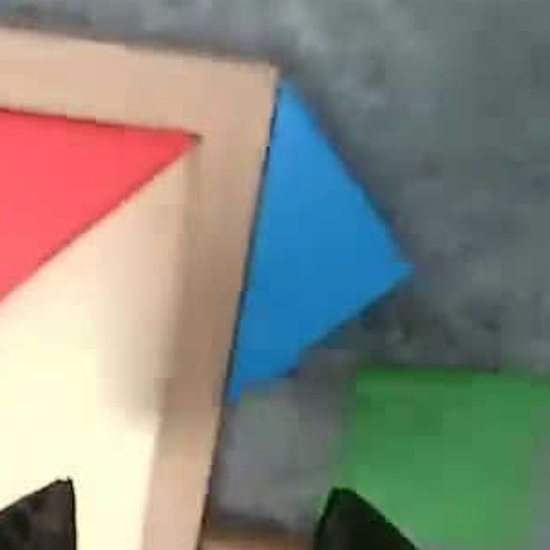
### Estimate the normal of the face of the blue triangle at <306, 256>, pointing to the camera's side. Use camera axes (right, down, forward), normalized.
x=0.11, y=0.24, z=-0.97

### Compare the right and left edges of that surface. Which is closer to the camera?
left

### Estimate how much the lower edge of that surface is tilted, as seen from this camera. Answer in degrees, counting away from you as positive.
13

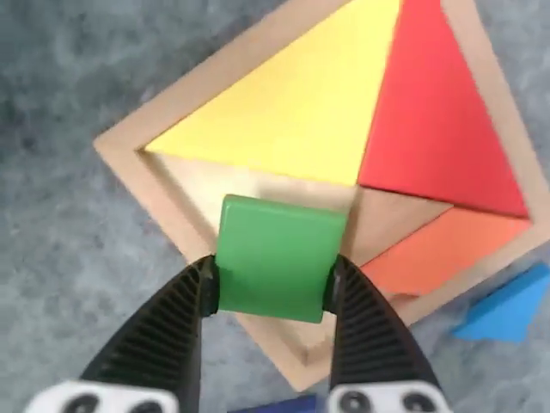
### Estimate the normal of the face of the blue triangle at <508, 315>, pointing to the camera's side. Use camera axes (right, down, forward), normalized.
x=0.11, y=0.29, z=-0.95

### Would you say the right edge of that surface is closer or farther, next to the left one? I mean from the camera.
farther

